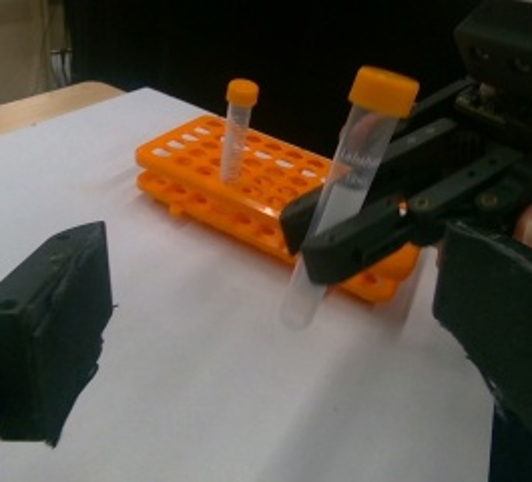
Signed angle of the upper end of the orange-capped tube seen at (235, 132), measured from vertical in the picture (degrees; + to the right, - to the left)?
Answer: 9
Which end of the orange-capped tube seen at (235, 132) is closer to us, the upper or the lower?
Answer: upper
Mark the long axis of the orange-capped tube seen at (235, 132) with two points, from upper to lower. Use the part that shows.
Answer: (244, 79) and (227, 182)
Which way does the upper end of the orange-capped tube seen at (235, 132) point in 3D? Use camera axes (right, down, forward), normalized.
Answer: (0.19, -0.68, -0.70)
